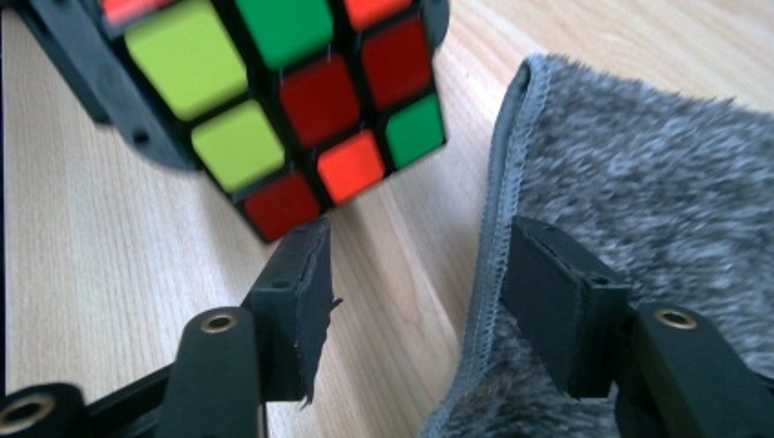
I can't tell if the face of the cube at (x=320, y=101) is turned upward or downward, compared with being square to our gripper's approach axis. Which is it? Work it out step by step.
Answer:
Normal (right, down, forward): x=0.37, y=0.56, z=-0.74
Fingers: x=-0.01, y=-0.31, z=0.95
Result: Down.
